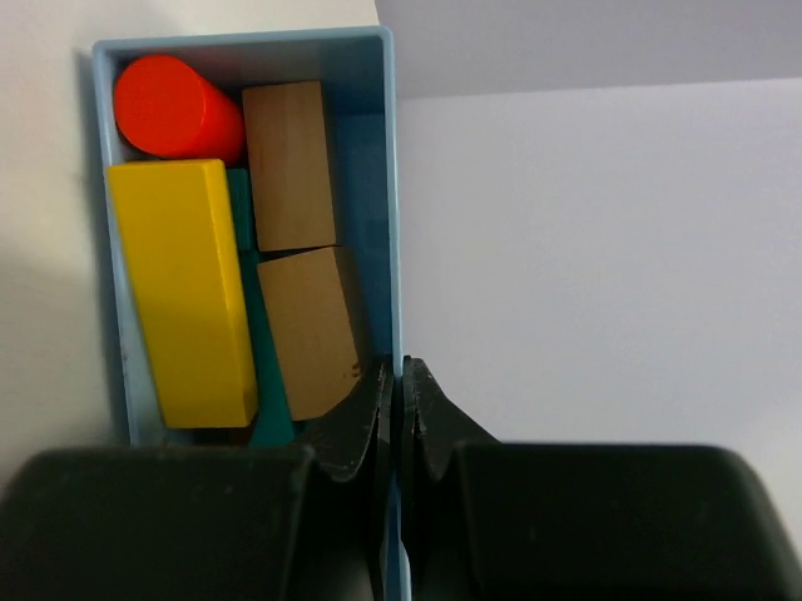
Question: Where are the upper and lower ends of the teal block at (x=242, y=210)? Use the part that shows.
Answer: (x=237, y=168) and (x=246, y=251)

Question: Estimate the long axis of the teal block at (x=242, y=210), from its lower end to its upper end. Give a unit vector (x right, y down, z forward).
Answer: (-0.08, -0.99, -0.14)

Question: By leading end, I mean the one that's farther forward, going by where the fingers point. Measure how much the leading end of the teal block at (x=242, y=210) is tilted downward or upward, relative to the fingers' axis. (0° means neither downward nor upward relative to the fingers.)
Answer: 49 degrees up

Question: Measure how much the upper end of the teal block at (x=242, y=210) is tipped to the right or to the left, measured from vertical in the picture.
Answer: 7 degrees left

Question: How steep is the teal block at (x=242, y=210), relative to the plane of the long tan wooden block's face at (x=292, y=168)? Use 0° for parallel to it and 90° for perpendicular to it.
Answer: 5 degrees

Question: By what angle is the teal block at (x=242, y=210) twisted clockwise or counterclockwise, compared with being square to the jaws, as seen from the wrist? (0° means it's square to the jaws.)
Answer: 5 degrees CCW

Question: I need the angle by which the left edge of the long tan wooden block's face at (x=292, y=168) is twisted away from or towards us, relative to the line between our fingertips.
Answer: 1 degree towards

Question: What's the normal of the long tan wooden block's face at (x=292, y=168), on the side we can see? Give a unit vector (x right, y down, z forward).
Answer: (0.00, 0.06, -1.00)

